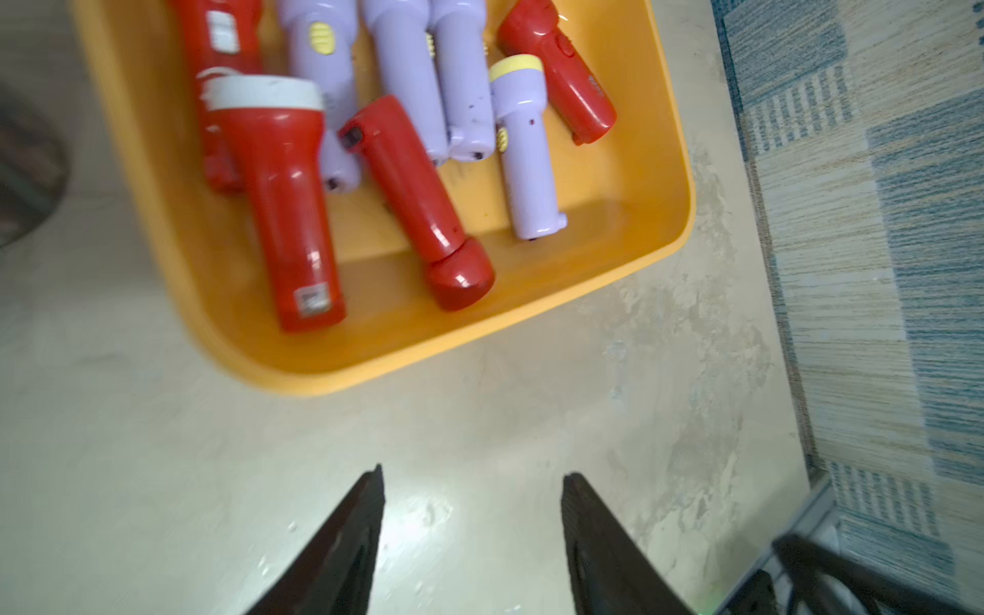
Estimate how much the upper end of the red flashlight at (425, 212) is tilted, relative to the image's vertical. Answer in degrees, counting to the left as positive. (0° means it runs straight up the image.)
30
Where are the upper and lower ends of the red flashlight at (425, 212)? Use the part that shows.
(366, 107) and (476, 301)
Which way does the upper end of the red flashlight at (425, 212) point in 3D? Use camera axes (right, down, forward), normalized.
x=-0.46, y=-0.78, z=-0.43
